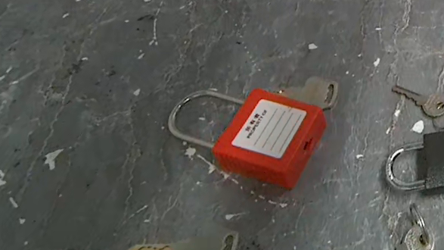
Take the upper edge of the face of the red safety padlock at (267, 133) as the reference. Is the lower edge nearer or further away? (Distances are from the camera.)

nearer

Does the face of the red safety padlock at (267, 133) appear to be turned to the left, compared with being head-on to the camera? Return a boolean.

true

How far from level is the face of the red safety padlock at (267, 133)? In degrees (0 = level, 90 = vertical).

1 deg

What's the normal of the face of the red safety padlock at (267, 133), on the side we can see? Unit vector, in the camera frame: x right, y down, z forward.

[-0.29, -0.50, -0.81]

